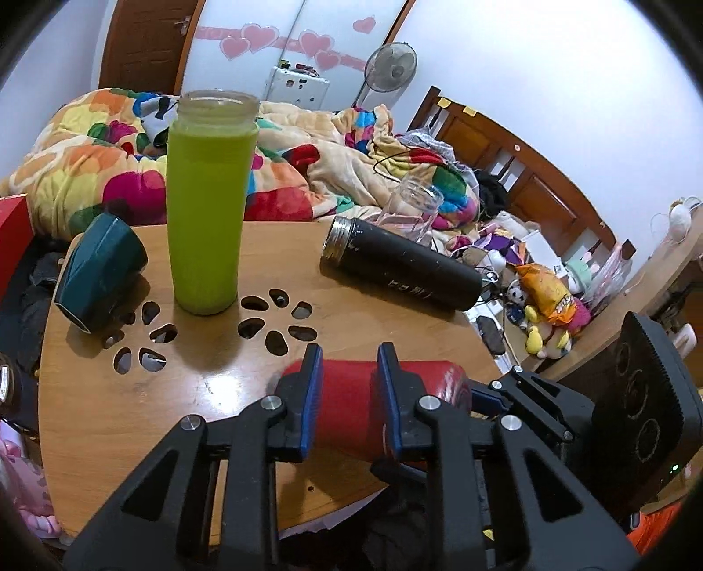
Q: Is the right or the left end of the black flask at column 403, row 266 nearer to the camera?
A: Left
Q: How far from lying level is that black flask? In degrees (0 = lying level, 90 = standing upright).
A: 0°
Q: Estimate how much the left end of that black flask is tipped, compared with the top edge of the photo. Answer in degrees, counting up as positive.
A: 21
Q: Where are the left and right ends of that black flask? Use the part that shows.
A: column 325, row 238 and column 480, row 296
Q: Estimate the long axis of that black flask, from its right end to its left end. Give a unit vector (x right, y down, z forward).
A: (-0.93, -0.30, -0.21)
